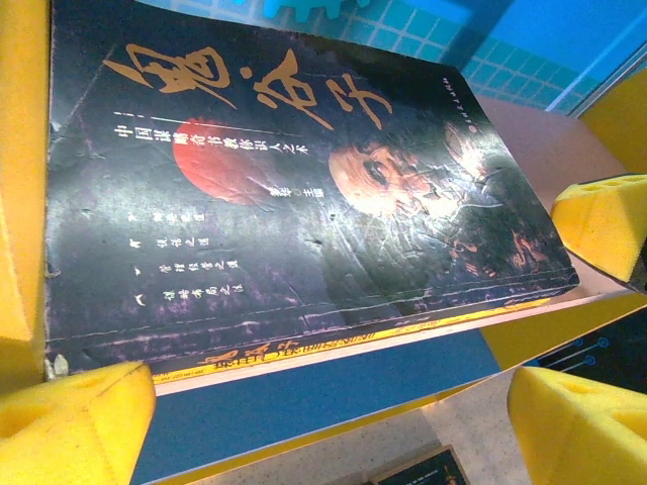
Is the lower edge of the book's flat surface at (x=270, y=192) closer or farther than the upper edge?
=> Closer
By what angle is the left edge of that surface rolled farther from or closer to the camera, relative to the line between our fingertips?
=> 24 deg closer
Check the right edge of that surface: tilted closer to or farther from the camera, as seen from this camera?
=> Farther
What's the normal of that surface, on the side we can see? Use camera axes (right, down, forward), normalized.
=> (0.39, -0.49, -0.78)
